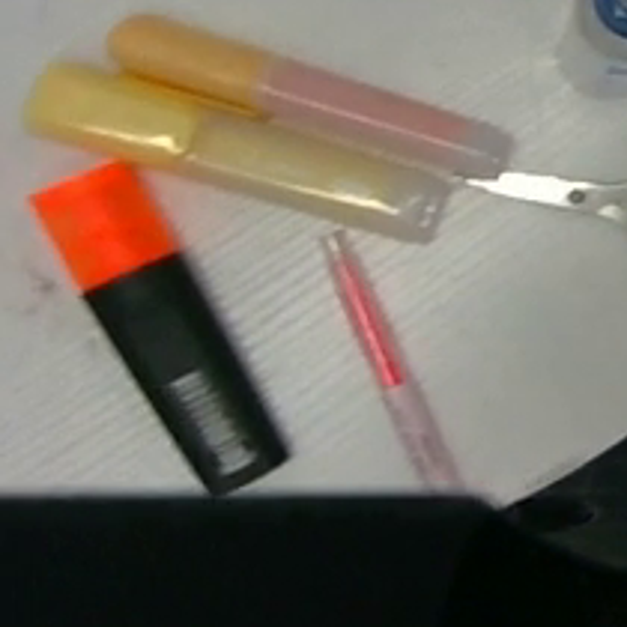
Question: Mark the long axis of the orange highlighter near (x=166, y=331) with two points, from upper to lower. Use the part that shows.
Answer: (x=75, y=174) and (x=253, y=480)

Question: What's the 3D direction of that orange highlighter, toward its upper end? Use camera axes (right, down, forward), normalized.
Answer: [-0.46, -0.89, 0.00]

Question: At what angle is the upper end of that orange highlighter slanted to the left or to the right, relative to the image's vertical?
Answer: left by 30 deg

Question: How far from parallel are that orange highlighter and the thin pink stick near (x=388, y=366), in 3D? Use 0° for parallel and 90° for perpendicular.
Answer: 5 deg

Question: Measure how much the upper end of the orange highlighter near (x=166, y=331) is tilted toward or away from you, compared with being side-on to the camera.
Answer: away by 2 deg

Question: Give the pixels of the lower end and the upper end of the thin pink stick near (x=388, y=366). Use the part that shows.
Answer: (x=447, y=496) and (x=330, y=235)

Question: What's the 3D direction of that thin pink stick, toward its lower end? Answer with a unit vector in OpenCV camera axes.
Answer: [0.39, 0.92, -0.02]

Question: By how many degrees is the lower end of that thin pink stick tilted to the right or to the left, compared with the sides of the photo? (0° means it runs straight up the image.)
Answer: right by 24 deg

